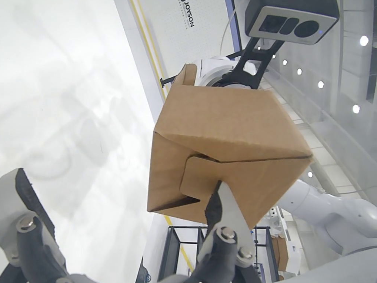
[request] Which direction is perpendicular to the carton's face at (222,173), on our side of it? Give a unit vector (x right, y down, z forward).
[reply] (-0.03, 0.55, -0.84)
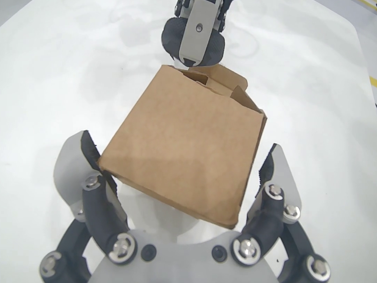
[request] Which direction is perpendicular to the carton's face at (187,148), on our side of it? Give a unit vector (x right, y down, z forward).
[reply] (0.20, -0.36, -0.91)
